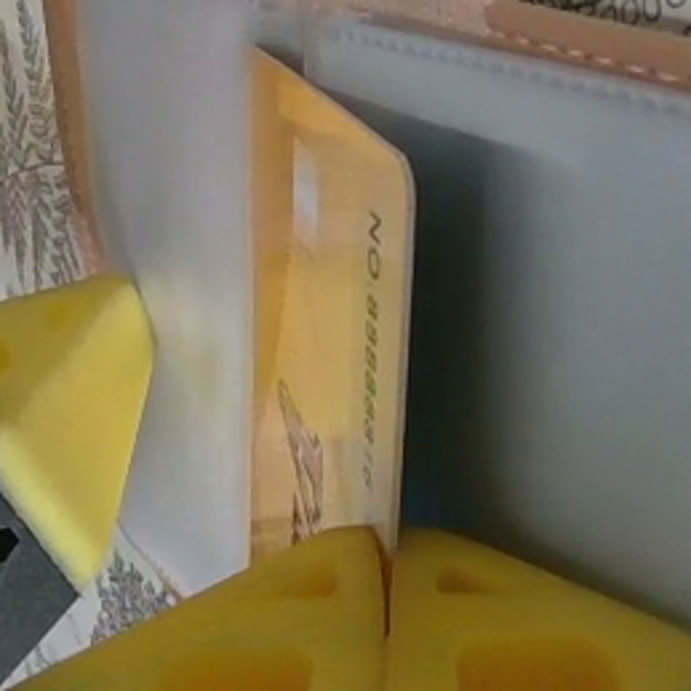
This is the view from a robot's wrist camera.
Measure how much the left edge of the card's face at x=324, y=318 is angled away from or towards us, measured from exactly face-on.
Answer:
69° away from us
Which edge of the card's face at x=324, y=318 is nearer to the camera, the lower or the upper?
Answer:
the upper edge
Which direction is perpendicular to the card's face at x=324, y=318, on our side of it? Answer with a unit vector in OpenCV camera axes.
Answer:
x=-0.93, y=0.08, z=-0.37
